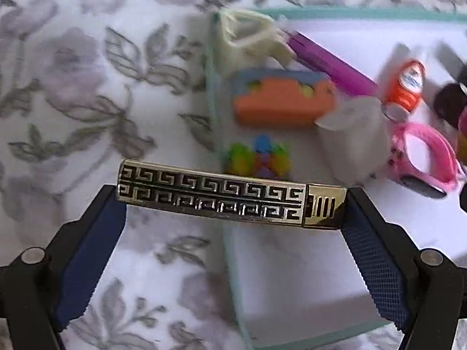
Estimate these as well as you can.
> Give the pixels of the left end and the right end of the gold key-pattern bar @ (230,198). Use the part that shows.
(116,179) and (344,210)
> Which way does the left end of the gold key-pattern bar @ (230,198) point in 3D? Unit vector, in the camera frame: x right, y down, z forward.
(-0.99, -0.14, -0.08)
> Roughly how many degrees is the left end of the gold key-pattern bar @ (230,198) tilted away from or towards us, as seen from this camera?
Towards us by 5°
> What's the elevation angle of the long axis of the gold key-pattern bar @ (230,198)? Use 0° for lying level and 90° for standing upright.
2°
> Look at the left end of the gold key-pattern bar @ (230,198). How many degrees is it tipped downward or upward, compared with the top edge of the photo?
Upward by 8°
